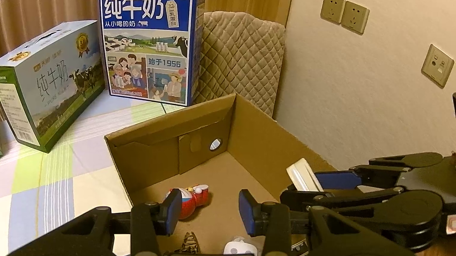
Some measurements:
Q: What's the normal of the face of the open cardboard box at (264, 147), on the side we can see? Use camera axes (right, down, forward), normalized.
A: x=-0.77, y=0.33, z=-0.54
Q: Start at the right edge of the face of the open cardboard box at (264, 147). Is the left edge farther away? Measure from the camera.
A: yes
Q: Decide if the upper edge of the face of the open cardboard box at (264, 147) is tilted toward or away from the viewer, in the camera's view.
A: toward
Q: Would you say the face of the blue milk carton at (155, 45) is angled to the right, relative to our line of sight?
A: no
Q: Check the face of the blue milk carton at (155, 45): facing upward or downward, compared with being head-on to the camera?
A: down
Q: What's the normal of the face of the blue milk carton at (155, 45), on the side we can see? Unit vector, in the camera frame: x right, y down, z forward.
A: x=-0.11, y=0.61, z=-0.78
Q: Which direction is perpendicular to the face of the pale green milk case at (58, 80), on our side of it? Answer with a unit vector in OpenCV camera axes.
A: x=0.98, y=0.17, z=0.01
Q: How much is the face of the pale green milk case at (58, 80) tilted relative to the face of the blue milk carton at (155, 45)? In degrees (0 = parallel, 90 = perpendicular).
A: 90°
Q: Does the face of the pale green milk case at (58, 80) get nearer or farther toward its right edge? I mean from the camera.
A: farther
